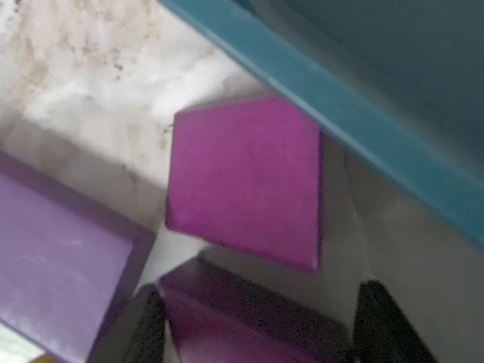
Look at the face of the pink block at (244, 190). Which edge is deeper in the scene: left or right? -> the left edge
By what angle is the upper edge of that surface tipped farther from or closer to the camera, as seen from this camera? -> closer to the camera by 3°
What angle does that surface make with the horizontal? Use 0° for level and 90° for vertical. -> 36°
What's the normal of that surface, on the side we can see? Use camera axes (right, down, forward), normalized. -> (-0.73, 0.03, -0.68)
